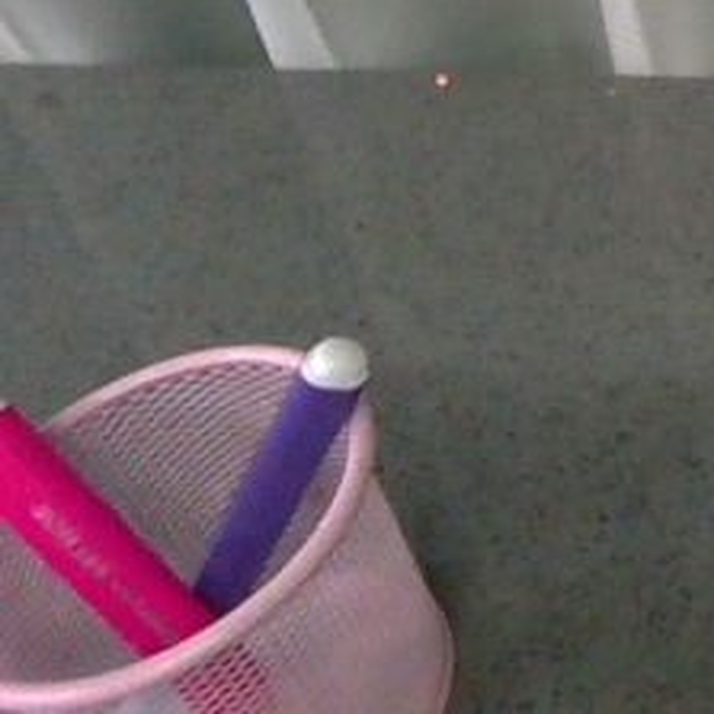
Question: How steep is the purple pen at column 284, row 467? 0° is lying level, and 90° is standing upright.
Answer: 53 degrees

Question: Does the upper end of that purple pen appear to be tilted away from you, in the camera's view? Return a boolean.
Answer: false

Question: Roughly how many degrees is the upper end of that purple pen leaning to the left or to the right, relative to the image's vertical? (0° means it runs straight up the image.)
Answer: right by 28 degrees

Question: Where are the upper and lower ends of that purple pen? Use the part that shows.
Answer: column 352, row 340 and column 207, row 609

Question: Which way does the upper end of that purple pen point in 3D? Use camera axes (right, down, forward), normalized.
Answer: [0.33, -0.72, -0.61]

